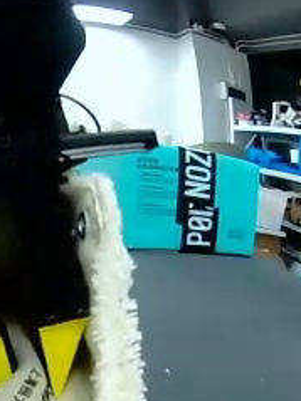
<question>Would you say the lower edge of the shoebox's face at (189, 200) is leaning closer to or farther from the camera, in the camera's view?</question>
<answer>Farther.</answer>
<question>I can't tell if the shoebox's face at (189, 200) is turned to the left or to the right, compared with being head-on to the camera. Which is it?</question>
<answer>Right.</answer>
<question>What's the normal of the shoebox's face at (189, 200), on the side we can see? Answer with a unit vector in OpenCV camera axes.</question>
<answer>x=0.42, y=0.12, z=-0.90</answer>
